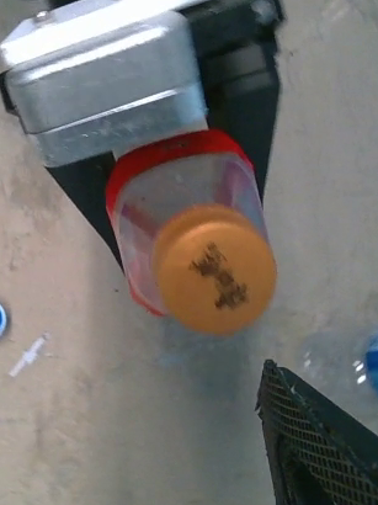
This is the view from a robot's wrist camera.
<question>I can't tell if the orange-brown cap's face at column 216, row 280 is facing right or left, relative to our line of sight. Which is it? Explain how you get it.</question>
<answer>Normal (right, down, forward): x=0.12, y=0.19, z=-0.97
Result: right</answer>
